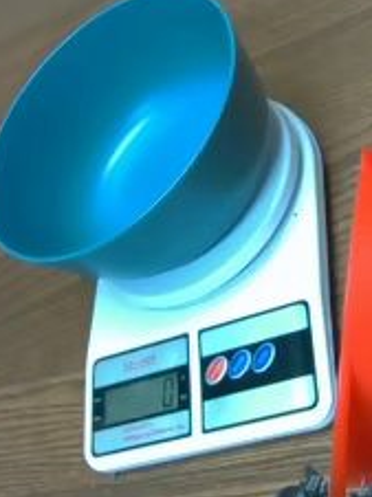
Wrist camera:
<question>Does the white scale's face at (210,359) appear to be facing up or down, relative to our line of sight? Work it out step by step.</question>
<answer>Normal (right, down, forward): x=-0.60, y=-0.35, z=-0.72
Result: Up</answer>
